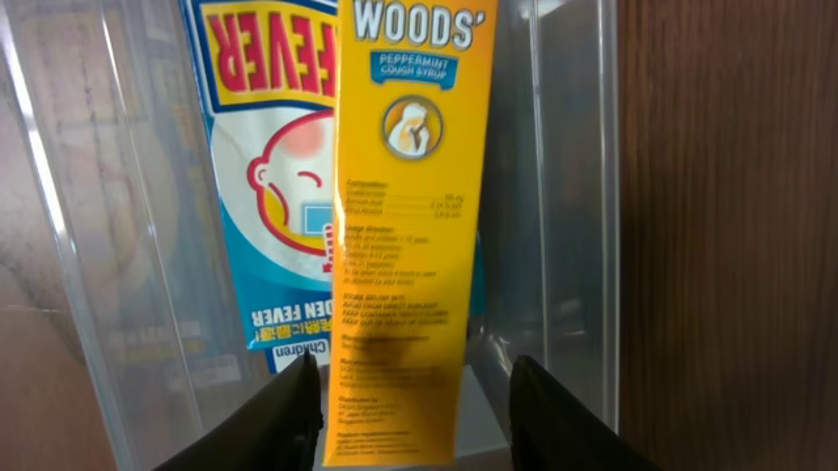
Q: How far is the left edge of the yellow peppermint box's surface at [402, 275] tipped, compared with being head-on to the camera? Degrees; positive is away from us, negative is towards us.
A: -8
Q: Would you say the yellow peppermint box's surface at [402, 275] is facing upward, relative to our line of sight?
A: no
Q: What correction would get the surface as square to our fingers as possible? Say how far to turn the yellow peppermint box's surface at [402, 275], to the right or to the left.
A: turn it 10° to the left
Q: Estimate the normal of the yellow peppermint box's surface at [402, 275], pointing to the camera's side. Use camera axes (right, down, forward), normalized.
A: (0.17, 0.18, -0.97)
